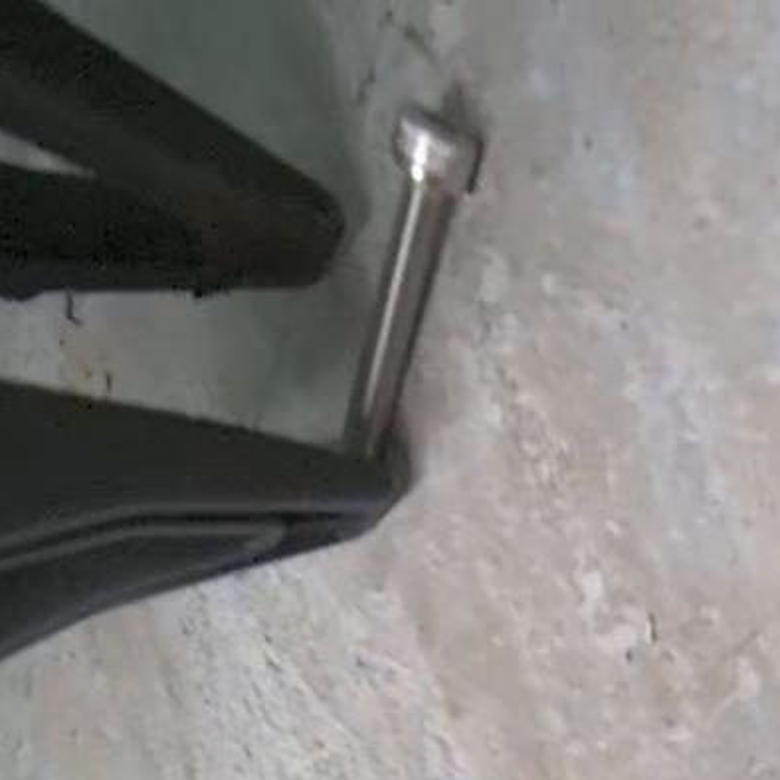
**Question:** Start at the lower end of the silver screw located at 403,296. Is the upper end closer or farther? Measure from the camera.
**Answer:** Closer.

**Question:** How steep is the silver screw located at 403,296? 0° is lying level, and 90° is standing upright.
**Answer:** 1°.

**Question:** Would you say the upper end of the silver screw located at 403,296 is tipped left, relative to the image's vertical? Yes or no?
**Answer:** No.

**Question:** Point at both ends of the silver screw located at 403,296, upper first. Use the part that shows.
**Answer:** 449,122 and 360,455

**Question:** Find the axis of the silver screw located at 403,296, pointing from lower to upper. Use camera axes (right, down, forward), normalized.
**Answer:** [0.35, -0.91, -0.21]

